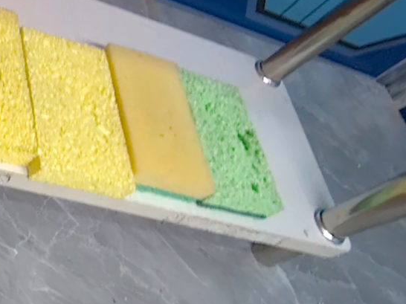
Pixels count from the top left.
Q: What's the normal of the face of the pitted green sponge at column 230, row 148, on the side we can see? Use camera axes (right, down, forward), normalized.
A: (0.70, -0.50, -0.51)
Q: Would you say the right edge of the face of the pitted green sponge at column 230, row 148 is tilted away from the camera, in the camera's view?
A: Yes.
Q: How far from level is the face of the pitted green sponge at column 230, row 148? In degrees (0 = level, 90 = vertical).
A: 1 degree.
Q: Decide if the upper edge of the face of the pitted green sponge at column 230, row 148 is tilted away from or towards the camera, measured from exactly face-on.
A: Away from the camera.
